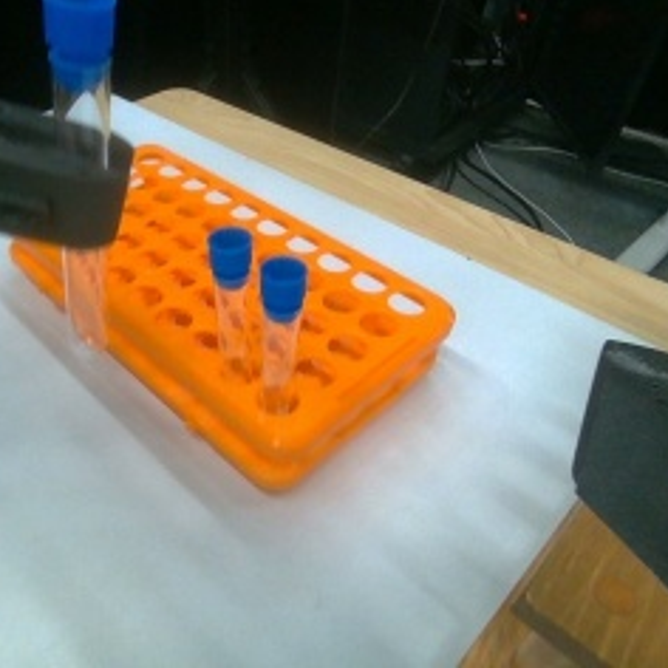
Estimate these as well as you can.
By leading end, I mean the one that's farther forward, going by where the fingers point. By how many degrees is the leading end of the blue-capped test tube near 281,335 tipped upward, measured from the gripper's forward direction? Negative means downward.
-62
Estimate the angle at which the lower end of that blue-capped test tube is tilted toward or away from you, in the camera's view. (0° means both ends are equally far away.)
48 degrees away from me
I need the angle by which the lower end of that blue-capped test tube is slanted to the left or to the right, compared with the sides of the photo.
3 degrees to the left
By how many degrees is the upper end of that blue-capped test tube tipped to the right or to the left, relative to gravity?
1 degree to the left
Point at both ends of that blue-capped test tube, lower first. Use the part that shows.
277,414 and 285,256
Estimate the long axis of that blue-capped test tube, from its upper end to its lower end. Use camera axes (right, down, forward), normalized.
[-0.10, 0.69, 0.72]
